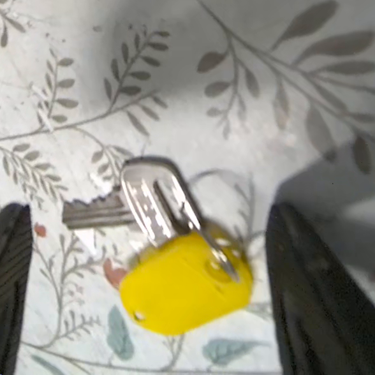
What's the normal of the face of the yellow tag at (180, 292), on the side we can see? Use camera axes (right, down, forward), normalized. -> (-0.40, 0.63, -0.66)
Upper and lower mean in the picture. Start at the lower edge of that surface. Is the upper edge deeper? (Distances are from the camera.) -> No.
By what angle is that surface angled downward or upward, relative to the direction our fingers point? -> Upward by 6 degrees.
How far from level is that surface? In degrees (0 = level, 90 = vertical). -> 2 degrees.
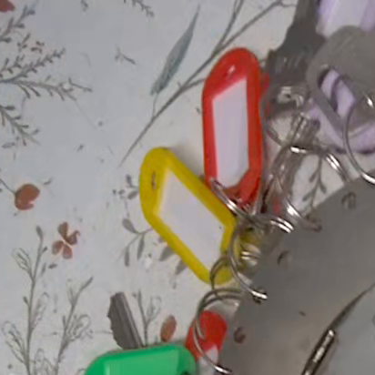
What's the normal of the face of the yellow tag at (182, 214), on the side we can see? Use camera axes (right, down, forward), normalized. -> (-0.78, -0.14, -0.61)
